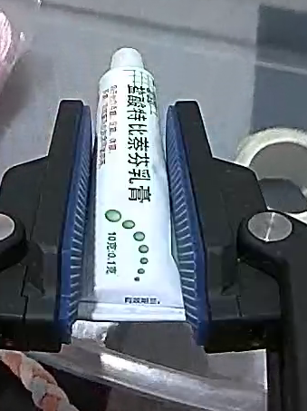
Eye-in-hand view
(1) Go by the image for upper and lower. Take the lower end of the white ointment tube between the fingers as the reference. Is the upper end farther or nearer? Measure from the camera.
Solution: farther
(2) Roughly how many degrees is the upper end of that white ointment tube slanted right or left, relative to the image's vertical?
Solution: 2 degrees left
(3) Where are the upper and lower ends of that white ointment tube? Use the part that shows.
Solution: (125,49) and (133,322)
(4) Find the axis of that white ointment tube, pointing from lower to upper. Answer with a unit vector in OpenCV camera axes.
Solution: x=-0.05, y=-0.78, z=0.63
